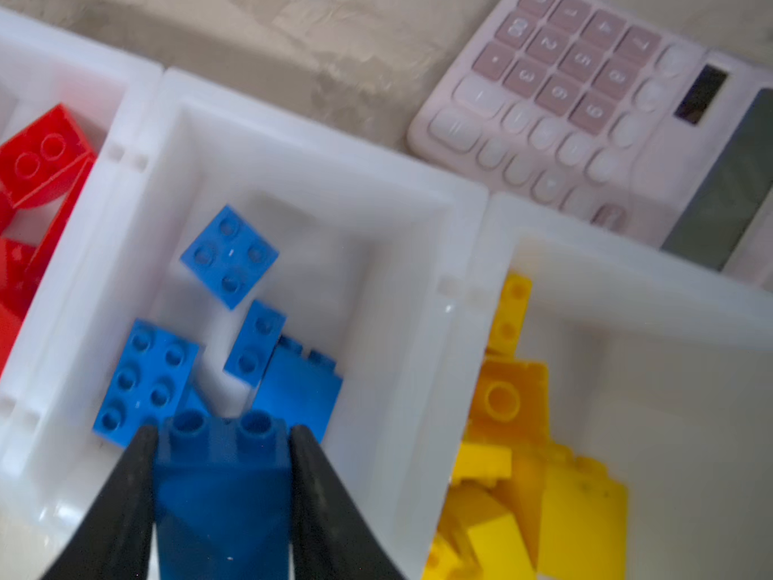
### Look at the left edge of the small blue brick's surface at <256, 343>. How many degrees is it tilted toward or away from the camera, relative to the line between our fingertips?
1 degree toward

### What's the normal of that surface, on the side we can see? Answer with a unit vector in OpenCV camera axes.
[0.41, 0.03, -0.91]

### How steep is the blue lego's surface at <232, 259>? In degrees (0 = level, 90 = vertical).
3 degrees

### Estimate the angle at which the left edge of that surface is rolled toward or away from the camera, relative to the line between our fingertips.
1 degree away

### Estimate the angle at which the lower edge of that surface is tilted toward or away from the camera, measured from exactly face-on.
4 degrees toward

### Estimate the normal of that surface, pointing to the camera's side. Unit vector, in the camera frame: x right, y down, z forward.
[0.37, -0.01, -0.93]

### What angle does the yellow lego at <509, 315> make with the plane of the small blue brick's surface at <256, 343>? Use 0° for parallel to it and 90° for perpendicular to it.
1 degree

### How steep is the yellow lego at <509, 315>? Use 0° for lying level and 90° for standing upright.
2 degrees

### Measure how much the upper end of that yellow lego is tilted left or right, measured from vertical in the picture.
14 degrees right

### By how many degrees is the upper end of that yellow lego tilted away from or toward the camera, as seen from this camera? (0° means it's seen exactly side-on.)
8 degrees away

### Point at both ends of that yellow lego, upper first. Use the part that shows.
<520, 274> and <498, 357>

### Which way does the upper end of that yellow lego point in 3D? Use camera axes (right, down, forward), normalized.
[0.30, -0.95, 0.11]

